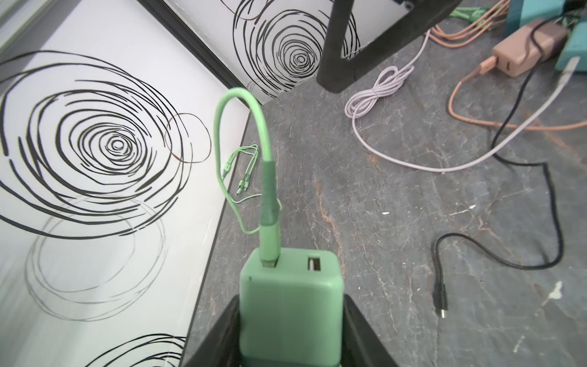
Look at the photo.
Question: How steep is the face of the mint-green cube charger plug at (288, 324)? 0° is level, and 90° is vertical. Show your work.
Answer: Normal (right, down, forward): [-0.09, 0.09, -0.99]
Up: [-0.59, -0.41, -0.70]
Result: 45°.

